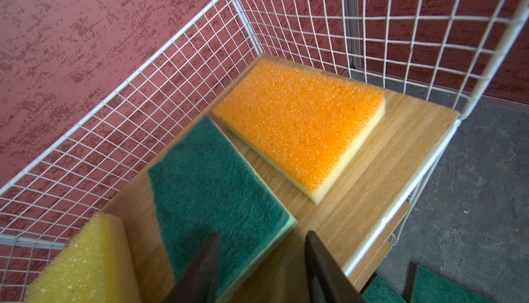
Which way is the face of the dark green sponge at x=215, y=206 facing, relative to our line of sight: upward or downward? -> Up
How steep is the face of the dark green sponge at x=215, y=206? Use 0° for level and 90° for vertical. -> 1°
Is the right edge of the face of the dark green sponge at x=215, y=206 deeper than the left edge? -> Nope
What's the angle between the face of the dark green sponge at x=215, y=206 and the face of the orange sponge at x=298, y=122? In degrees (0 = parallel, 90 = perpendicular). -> 1°
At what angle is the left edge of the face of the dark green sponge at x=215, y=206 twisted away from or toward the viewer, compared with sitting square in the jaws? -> Away by 24°
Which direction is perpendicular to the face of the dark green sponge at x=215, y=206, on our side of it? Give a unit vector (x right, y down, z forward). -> (-0.38, -0.51, -0.77)
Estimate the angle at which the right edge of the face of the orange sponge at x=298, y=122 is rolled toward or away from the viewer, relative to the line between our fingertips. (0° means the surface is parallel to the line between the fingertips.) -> Toward by 24°
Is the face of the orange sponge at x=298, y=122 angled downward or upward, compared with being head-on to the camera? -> Up
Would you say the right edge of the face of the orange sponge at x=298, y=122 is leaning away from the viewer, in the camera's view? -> Nope
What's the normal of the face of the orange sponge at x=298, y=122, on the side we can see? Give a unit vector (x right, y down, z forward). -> (-0.39, -0.50, -0.77)
